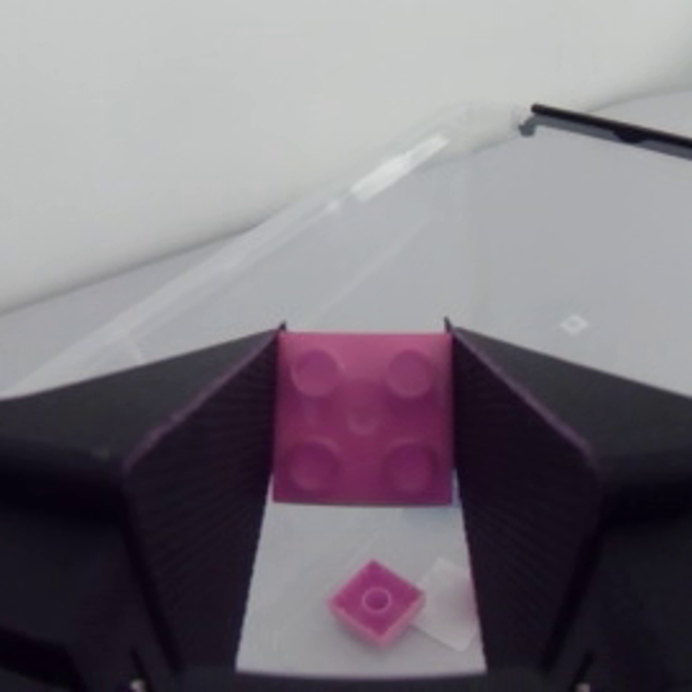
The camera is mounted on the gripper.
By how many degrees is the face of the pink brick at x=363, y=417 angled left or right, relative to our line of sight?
1° left.
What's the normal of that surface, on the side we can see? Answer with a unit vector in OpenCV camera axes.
[-0.04, 0.01, -1.00]
